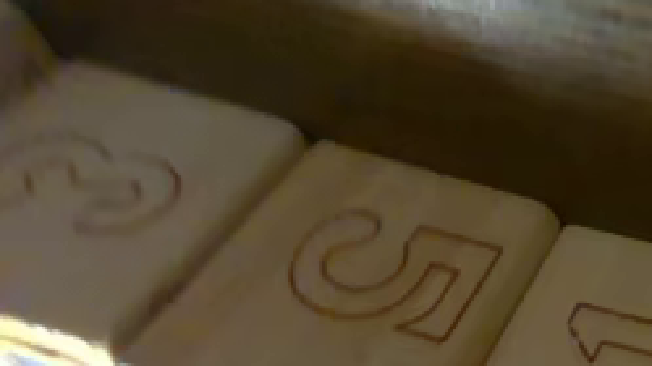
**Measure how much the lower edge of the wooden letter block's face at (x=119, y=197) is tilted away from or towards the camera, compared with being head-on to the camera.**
towards by 41°

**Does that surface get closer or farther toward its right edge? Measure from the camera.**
closer

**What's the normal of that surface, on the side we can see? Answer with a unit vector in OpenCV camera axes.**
x=-0.28, y=-0.61, z=-0.74

